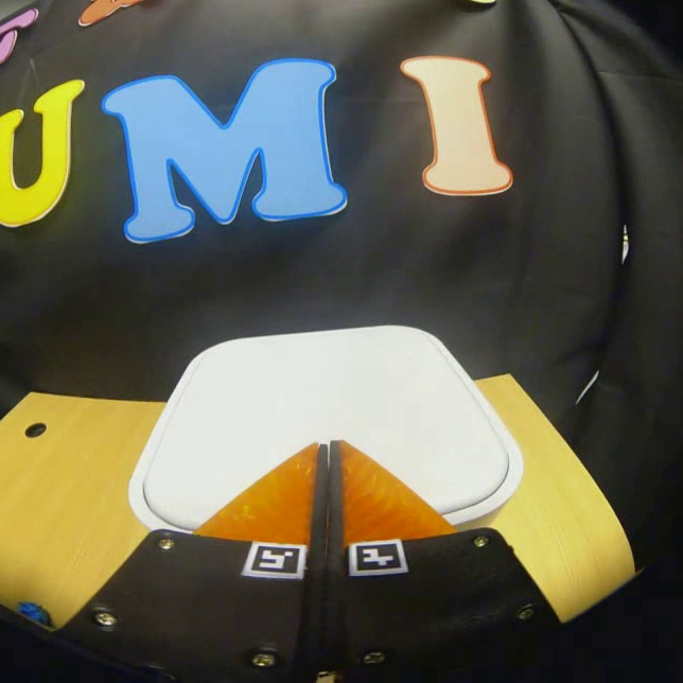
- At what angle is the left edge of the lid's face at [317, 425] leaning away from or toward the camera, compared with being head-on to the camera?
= Away by 6 degrees
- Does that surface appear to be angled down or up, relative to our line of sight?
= Up
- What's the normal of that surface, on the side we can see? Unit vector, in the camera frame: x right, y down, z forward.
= [-0.04, -0.87, -0.49]
